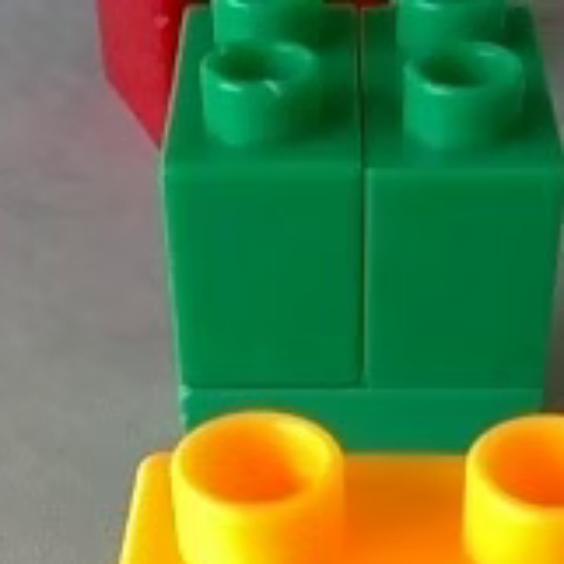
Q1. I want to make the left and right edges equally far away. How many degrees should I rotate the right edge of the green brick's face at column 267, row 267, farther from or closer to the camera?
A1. turn it closer to the camera by 1°

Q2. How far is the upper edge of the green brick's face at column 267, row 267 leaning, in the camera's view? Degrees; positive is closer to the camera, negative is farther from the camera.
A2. 26

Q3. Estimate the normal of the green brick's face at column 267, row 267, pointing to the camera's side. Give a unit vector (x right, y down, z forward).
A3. x=0.02, y=0.44, z=-0.90

